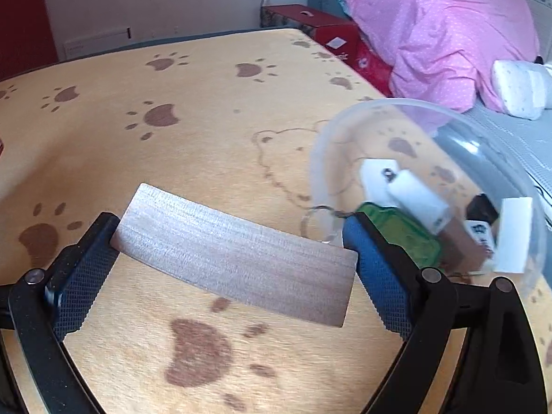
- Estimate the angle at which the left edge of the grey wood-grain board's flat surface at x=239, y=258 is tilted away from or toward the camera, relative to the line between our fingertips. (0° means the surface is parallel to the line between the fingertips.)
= 0 deg.
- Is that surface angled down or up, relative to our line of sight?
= Up.
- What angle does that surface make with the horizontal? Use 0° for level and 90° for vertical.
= 17 deg.
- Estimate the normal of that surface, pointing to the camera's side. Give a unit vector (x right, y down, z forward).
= (0.13, -0.35, -0.93)
